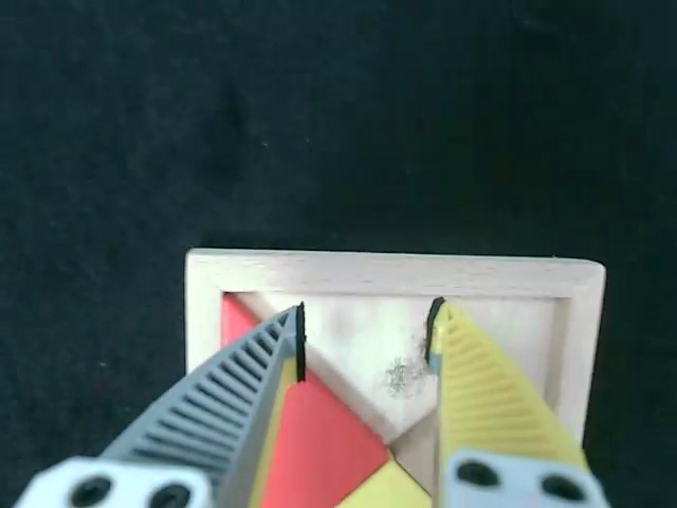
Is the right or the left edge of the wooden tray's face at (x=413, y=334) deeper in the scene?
the right edge
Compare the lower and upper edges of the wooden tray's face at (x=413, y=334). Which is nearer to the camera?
the upper edge
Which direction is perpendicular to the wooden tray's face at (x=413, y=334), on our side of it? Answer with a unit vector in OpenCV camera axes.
x=0.09, y=0.21, z=-0.97
